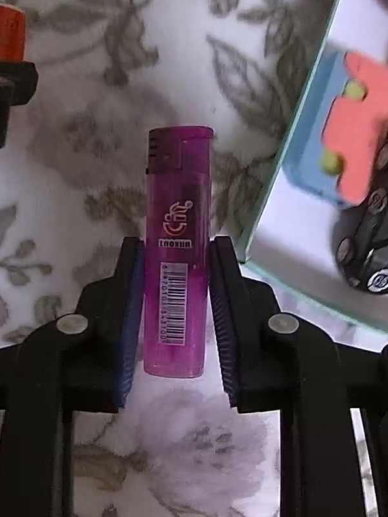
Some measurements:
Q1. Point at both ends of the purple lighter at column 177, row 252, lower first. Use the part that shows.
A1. column 175, row 377 and column 179, row 126

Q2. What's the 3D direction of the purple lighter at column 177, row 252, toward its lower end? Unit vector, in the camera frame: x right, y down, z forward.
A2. [-0.01, 0.99, 0.10]

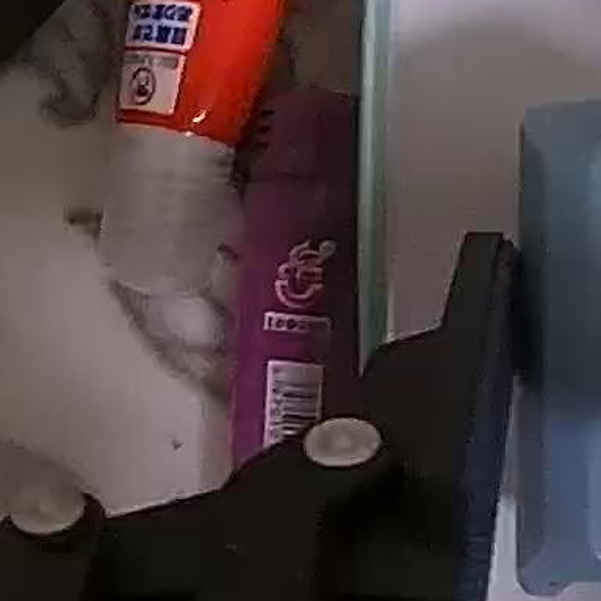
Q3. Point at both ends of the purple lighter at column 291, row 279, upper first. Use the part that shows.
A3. column 313, row 88 and column 277, row 471

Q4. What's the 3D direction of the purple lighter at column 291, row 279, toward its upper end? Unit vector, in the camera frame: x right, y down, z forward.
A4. [0.11, -0.99, 0.00]

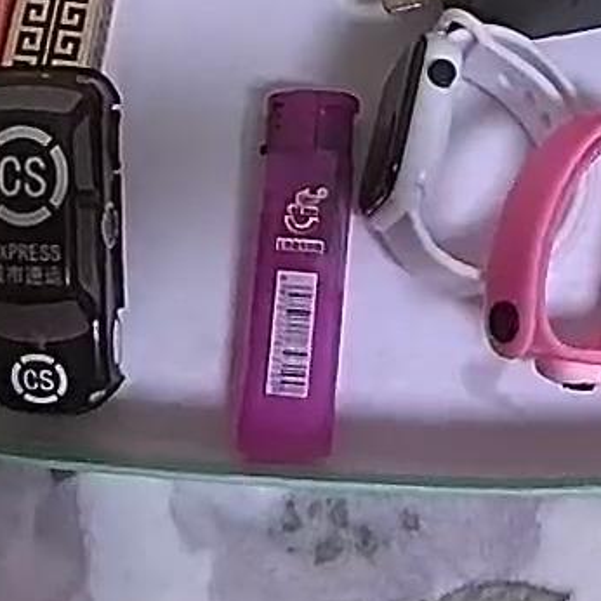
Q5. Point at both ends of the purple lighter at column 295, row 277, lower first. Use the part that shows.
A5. column 277, row 467 and column 311, row 87

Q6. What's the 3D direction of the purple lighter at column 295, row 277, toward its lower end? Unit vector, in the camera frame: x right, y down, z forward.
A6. [-0.09, 0.98, -0.19]

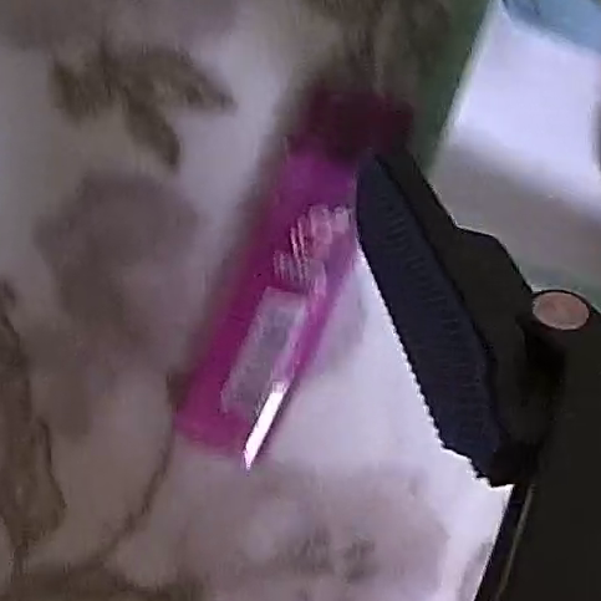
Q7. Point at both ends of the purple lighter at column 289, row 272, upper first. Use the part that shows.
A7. column 355, row 86 and column 212, row 452

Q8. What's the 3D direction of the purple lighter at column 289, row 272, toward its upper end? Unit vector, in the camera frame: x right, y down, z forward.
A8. [0.34, -0.90, -0.26]

